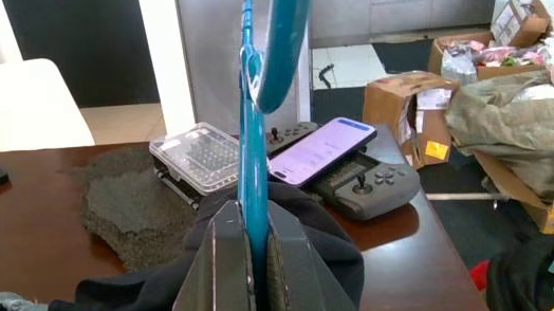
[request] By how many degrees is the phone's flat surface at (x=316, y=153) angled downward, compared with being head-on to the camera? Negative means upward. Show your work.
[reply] Normal (right, down, forward): x=-0.16, y=-0.82, z=-0.55
Result: -56
